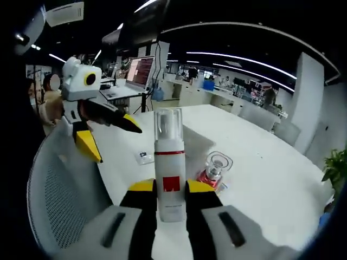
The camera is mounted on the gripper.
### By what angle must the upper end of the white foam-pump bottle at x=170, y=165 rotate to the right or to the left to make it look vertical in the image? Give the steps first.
Ends: upper x=169, y=108; lower x=171, y=222
Result: turn it to the right by 1 degree

